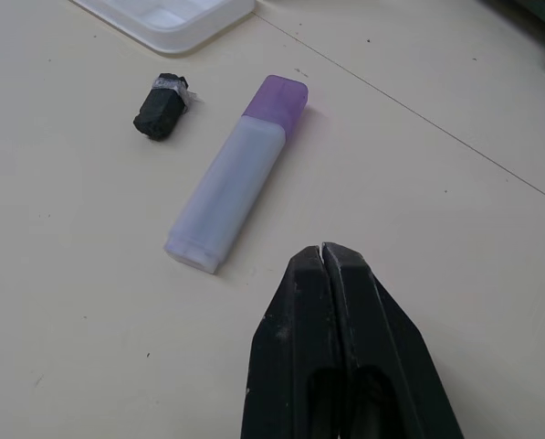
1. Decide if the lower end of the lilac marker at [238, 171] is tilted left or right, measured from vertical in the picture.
left
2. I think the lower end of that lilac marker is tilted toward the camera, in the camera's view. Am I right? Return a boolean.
true
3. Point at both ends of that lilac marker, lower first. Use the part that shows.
[187, 265] and [290, 75]
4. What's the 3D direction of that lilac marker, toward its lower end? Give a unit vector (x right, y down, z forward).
[-0.37, 0.82, -0.44]
